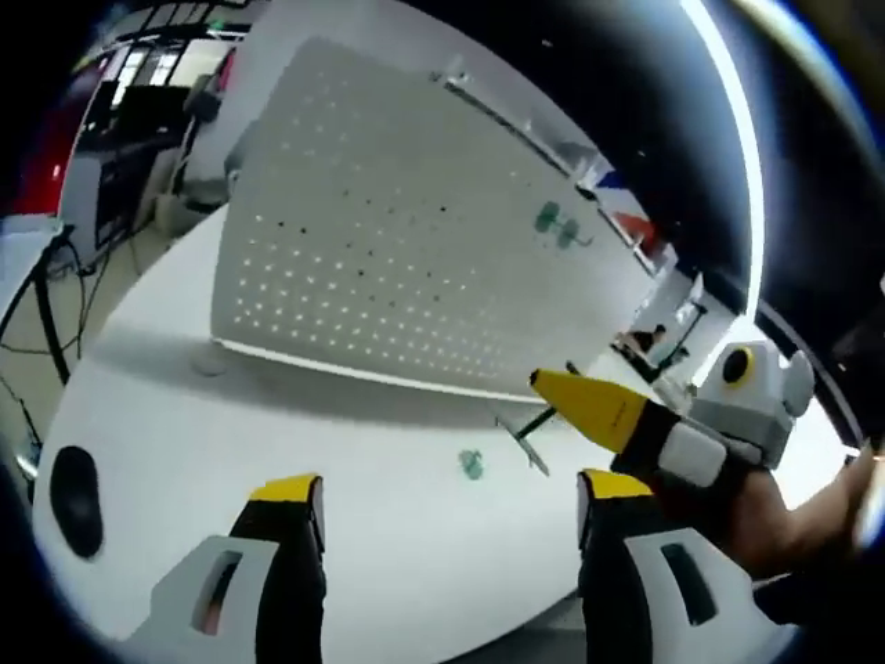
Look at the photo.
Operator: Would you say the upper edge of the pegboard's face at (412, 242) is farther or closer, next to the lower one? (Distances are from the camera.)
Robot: Closer
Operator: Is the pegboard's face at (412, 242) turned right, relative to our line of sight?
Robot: Yes
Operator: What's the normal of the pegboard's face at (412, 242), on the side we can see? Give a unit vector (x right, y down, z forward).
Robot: (0.31, 0.60, -0.74)
